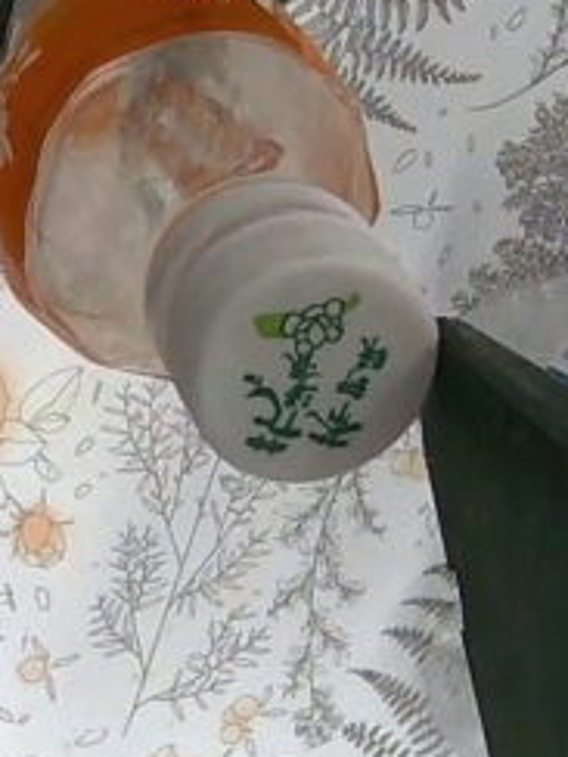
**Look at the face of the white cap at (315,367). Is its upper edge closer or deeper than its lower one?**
closer

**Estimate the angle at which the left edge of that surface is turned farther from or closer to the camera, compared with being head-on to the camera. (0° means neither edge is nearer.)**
closer by 21 deg

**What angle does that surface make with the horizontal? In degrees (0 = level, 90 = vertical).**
11 deg

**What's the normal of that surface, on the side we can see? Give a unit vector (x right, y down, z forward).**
x=0.30, y=0.46, z=-0.84

